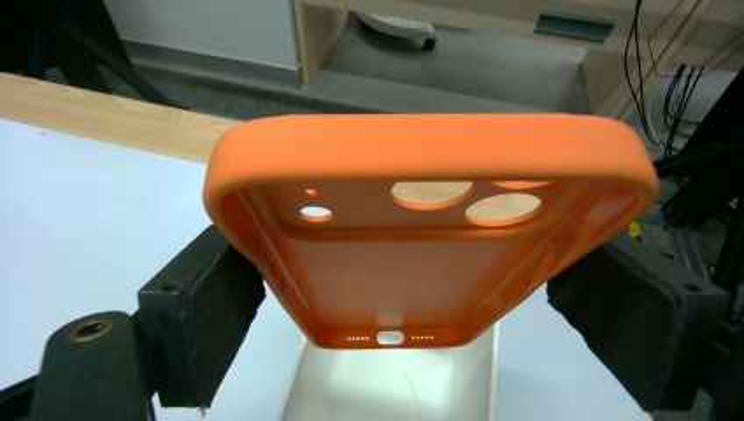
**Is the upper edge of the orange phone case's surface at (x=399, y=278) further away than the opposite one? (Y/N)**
N

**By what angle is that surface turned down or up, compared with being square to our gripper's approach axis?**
down by 42°

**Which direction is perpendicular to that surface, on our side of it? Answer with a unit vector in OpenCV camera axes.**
[0.01, 0.87, -0.50]

